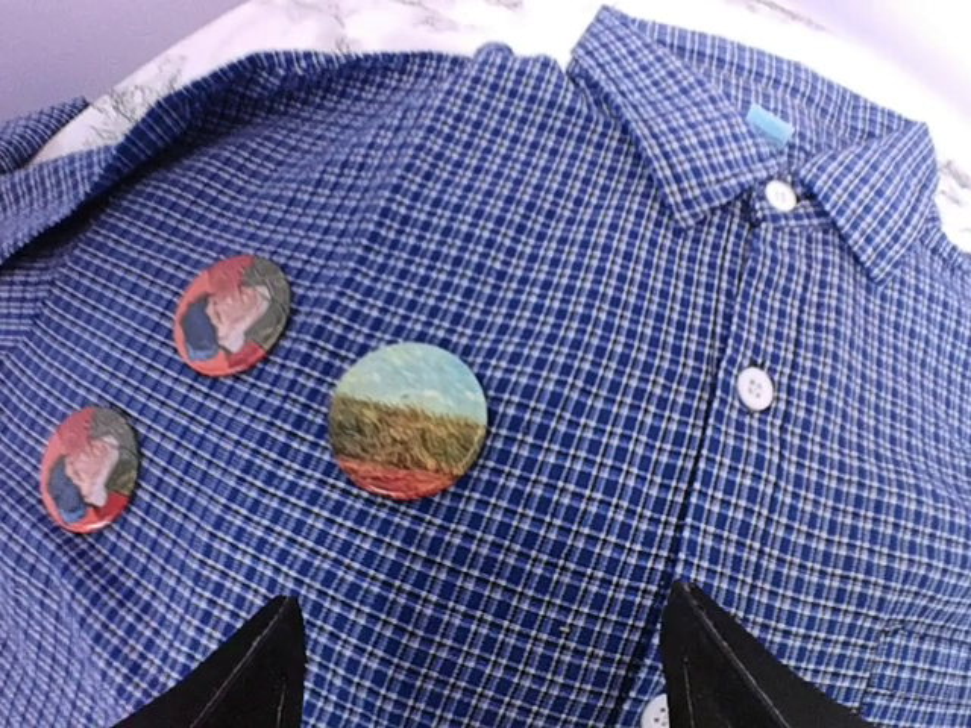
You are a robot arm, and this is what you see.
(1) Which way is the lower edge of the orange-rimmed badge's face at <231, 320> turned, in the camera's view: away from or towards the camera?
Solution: towards
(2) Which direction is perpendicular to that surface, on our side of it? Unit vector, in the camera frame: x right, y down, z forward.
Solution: (-0.01, -0.38, -0.93)
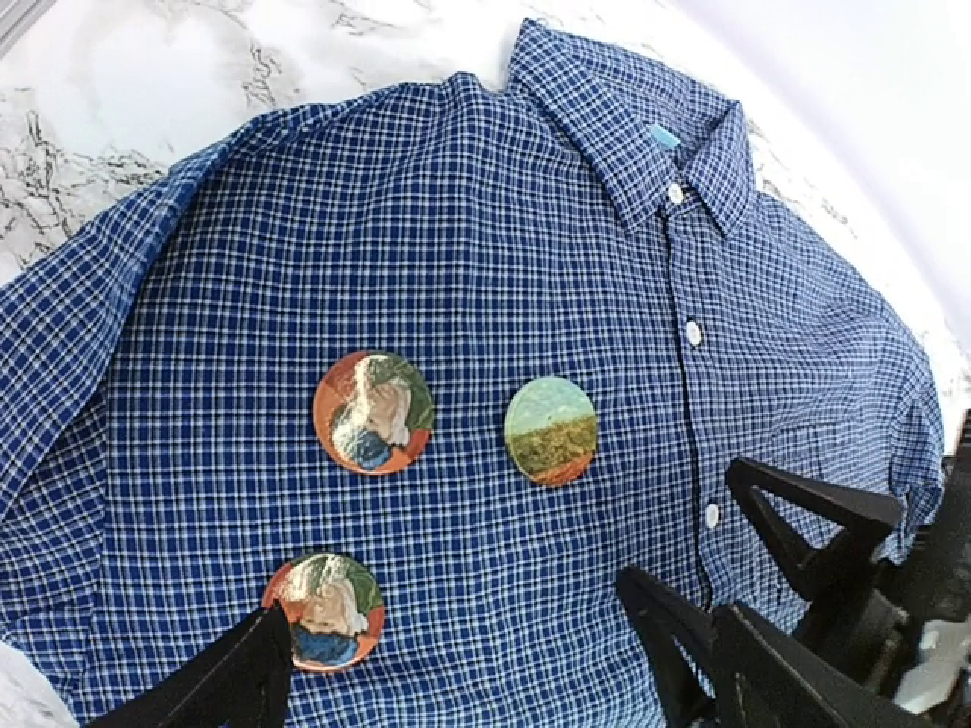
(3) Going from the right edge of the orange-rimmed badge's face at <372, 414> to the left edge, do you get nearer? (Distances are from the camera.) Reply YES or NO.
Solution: YES
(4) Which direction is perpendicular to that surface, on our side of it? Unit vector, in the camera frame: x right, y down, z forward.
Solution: (0.41, -0.15, -0.90)
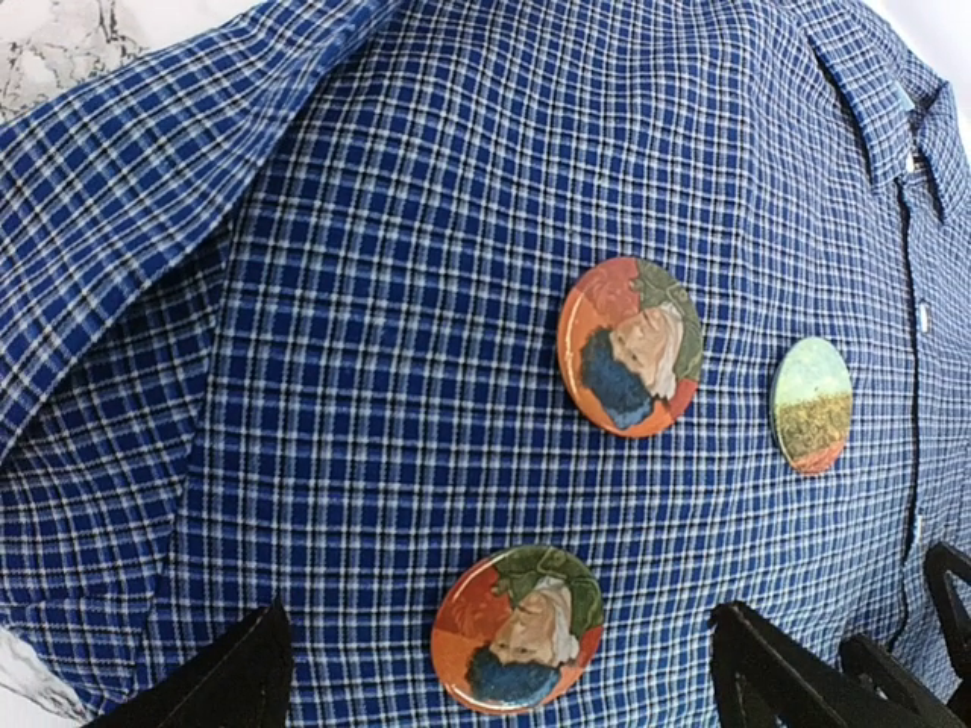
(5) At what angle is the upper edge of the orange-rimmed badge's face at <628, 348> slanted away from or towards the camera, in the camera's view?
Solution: 7° away
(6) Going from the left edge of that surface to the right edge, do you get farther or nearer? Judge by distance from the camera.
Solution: farther
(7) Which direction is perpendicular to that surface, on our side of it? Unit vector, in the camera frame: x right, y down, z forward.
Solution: (0.30, -0.08, -0.95)
